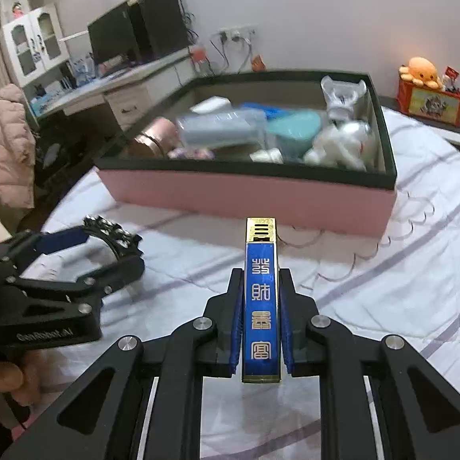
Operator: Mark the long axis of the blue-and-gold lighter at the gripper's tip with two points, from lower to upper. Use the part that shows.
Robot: (260,383) and (262,217)
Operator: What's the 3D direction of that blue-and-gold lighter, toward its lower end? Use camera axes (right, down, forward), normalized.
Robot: [-0.09, 0.84, -0.54]
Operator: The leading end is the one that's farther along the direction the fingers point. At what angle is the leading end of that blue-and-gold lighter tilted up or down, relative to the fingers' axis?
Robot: 39° up
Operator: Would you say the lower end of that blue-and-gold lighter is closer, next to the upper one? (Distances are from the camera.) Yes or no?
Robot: yes
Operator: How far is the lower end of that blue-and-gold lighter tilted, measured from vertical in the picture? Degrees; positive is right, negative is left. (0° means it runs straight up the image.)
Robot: -1
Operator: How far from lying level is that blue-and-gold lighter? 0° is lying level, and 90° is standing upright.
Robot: 5°
